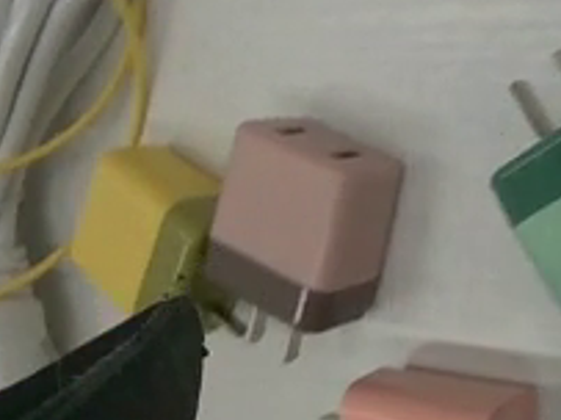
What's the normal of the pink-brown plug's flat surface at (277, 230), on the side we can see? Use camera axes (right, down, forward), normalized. x=-0.63, y=0.09, z=-0.77
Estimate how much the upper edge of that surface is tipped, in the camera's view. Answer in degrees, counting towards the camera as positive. 8
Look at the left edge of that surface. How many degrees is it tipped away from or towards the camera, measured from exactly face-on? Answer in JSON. {"direction": "away", "degrees": 39}
